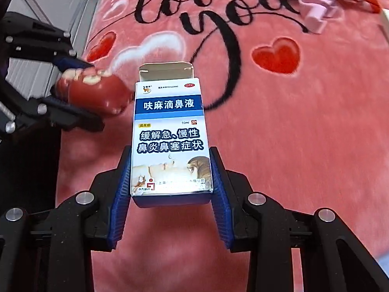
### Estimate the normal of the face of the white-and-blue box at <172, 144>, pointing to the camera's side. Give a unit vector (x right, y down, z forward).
(0.01, -0.44, -0.90)

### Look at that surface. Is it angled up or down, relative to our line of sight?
Up.

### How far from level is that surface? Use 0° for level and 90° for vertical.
13°.

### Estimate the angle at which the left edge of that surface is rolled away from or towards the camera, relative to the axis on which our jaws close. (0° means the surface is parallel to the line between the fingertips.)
Away from the camera by 5°.

